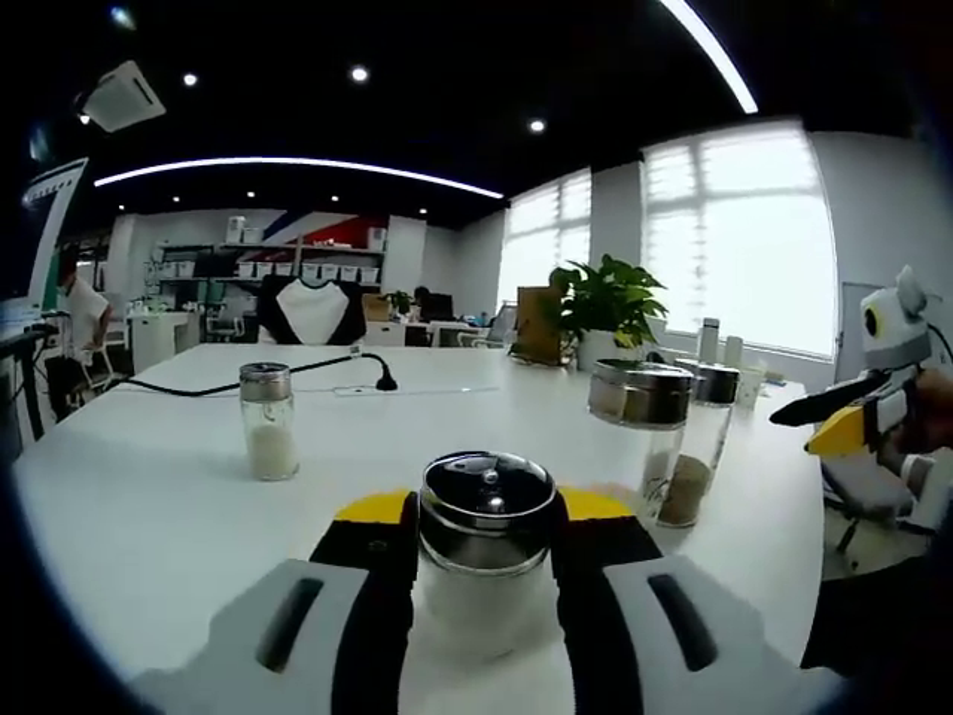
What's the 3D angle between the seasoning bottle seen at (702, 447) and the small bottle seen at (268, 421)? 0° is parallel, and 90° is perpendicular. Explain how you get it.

Ends: lower (673, 527); upper (720, 365)
Axis, upper to lower (right, down, forward): (-0.07, 0.99, 0.15)
Other ends: upper (264, 362); lower (277, 479)
Other axis, lower to upper: (0.08, -0.99, -0.11)
Result: 2 degrees

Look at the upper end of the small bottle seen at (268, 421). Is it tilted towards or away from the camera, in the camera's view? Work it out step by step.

Ends: upper (264, 362); lower (277, 479)
Axis, lower to upper (right, down, forward): (0.08, -0.99, -0.11)
Result: towards the camera

